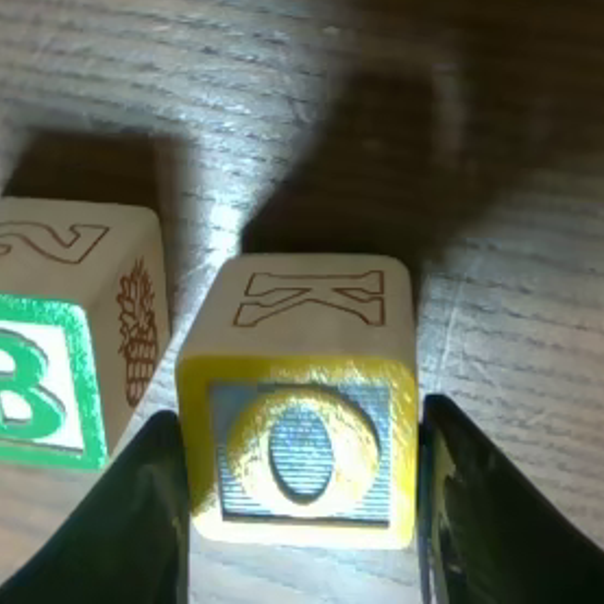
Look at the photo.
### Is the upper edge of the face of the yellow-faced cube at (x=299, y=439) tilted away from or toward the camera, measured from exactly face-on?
Toward

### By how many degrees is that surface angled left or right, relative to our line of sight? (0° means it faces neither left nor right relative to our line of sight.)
Left by 6°

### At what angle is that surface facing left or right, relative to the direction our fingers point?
Left by 6°

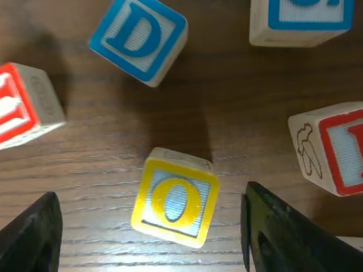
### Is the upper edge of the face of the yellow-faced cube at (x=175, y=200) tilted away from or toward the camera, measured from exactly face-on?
Toward

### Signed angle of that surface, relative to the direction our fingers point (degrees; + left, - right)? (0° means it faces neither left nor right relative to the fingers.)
8

